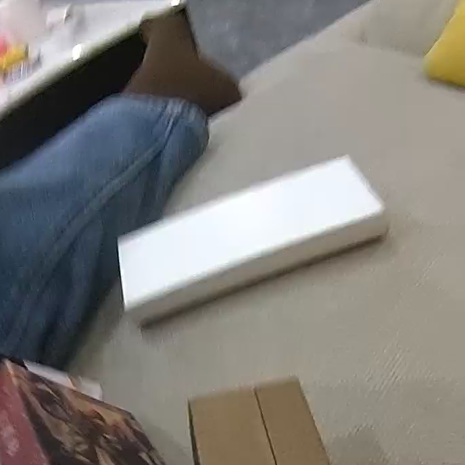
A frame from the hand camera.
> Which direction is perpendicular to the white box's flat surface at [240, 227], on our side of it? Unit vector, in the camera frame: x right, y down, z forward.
(-0.24, -0.72, -0.66)
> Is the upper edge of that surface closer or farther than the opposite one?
farther
